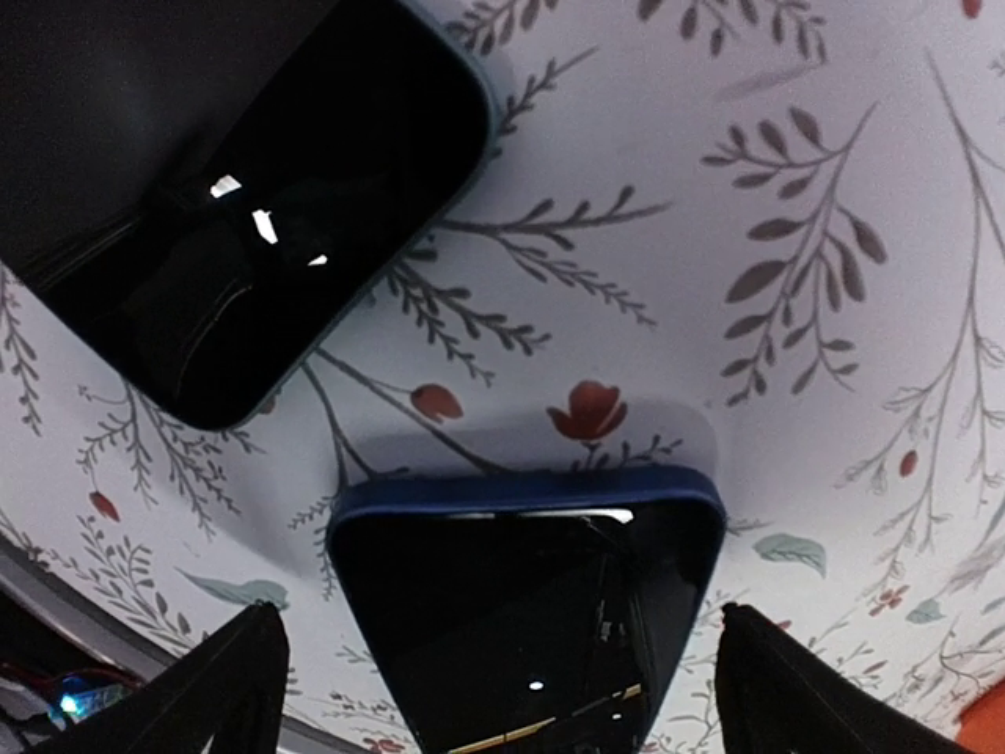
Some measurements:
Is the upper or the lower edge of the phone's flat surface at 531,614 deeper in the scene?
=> lower
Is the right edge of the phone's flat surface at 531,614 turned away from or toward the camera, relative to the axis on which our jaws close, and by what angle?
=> away by 3 degrees
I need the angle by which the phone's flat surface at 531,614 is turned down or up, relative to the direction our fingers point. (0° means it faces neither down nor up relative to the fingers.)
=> down by 3 degrees
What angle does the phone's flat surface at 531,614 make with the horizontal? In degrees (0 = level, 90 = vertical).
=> 1 degree
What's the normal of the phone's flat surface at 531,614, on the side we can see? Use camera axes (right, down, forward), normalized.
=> x=0.05, y=0.49, z=-0.87
